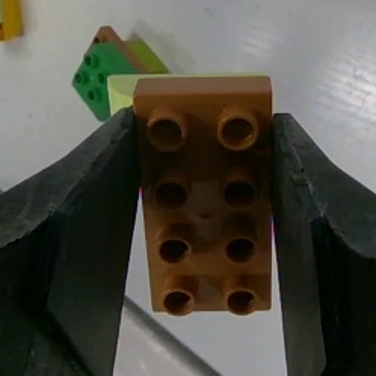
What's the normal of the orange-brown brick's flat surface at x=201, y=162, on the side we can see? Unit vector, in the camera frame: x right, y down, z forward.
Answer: (-0.04, 0.52, -0.85)
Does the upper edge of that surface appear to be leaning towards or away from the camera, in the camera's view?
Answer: towards
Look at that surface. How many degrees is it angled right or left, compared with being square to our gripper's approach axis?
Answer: right by 2°
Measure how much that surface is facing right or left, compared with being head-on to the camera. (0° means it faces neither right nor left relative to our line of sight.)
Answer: left by 1°
